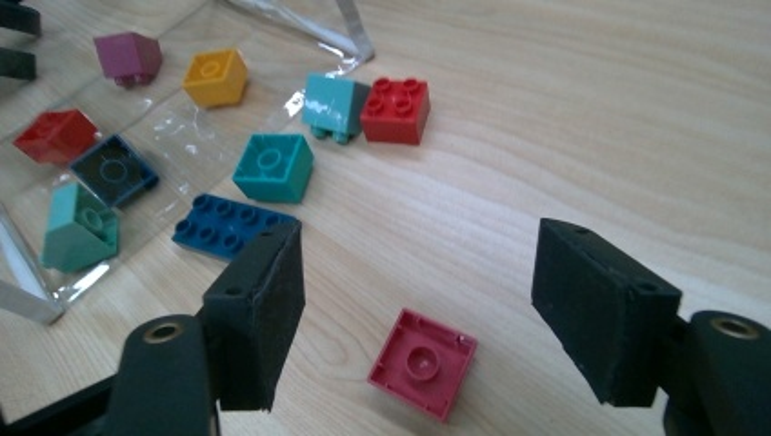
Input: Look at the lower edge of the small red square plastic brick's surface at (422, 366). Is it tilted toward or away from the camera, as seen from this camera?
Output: toward
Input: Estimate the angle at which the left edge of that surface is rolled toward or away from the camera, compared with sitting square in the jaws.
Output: 8° away
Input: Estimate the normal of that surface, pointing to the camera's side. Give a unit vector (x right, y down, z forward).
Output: [-0.13, -0.50, -0.86]
